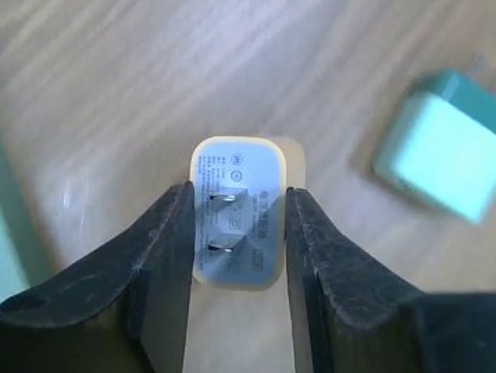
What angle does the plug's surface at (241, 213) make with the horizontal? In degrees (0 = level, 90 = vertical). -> 20°
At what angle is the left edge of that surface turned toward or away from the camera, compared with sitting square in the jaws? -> away from the camera by 8°
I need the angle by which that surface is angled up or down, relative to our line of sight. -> down by 4°
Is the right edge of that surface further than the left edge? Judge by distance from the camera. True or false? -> false
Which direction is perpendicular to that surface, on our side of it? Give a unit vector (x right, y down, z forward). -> (-0.18, 0.02, -0.98)
